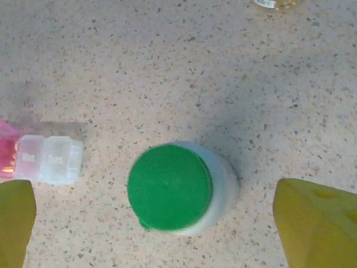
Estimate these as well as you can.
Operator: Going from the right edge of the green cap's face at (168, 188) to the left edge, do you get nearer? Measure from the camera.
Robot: No.
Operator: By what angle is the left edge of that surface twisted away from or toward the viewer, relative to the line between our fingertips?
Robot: 22° away.
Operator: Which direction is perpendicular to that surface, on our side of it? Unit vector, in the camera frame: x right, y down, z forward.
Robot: [-0.29, -0.12, -0.95]
